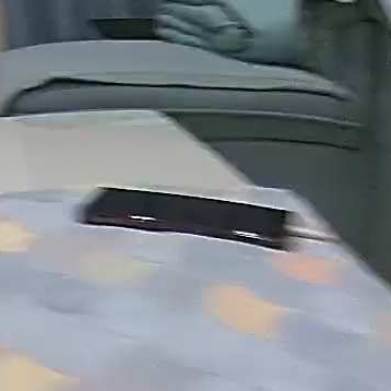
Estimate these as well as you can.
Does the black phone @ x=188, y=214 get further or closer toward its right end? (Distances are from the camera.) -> closer
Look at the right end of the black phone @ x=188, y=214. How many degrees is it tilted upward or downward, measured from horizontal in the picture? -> 7 degrees down
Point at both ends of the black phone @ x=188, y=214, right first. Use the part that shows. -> x=295, y=231 and x=80, y=203
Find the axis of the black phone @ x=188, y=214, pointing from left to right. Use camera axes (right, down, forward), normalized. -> x=0.98, y=0.08, z=-0.15
